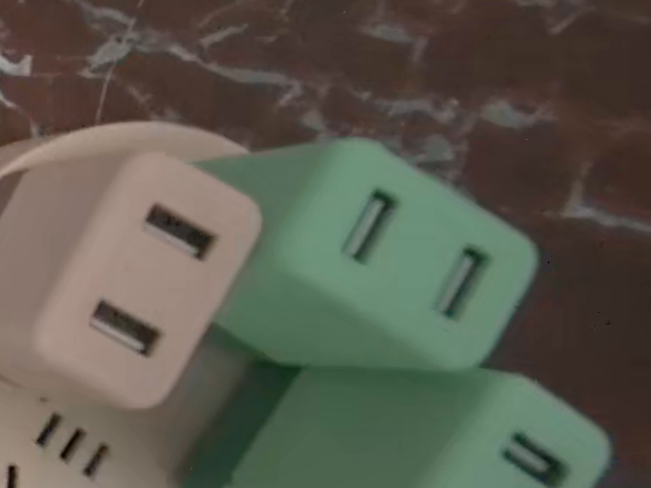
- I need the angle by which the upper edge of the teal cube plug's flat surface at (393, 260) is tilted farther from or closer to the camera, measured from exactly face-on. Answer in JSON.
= {"direction": "farther", "degrees": 3}
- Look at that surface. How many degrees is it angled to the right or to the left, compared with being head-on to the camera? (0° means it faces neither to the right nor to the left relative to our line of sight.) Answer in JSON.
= {"direction": "right", "degrees": 43}
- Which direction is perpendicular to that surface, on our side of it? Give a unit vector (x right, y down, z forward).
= [0.66, -0.05, -0.75]
